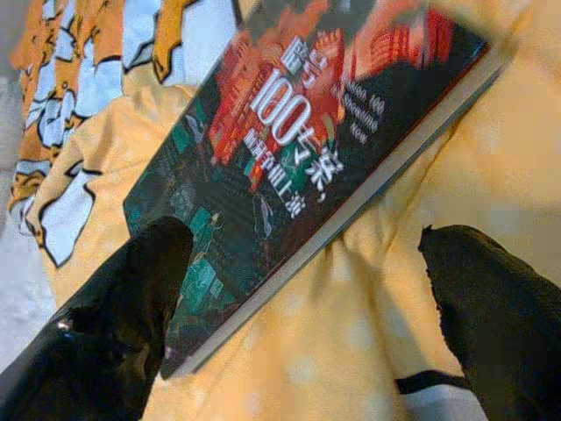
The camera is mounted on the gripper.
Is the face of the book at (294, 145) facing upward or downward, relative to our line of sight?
Up
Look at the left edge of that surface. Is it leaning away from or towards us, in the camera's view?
Away
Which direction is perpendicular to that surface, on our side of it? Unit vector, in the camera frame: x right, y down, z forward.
[-0.68, -0.10, -0.72]
